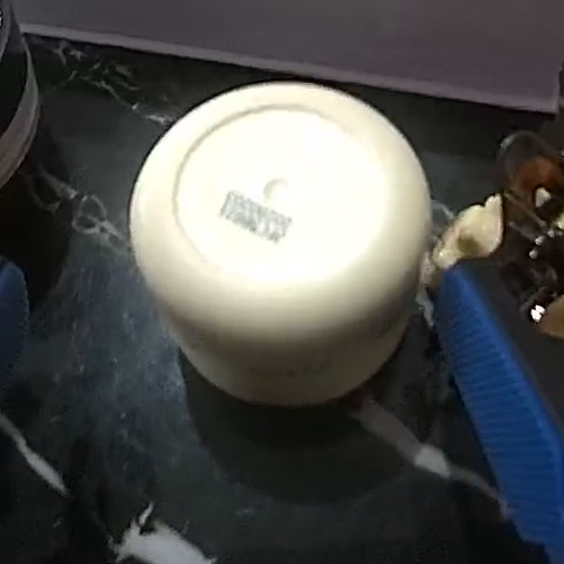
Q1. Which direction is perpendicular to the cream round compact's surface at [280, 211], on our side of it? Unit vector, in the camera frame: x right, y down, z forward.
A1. (-0.06, -0.38, -0.92)

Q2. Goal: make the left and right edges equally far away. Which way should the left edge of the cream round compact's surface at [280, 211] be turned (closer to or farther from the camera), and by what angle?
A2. turn it closer to the camera by 4°

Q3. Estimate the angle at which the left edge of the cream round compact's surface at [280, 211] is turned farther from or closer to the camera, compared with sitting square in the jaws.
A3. farther by 7°

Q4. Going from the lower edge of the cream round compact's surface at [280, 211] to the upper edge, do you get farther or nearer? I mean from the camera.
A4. farther

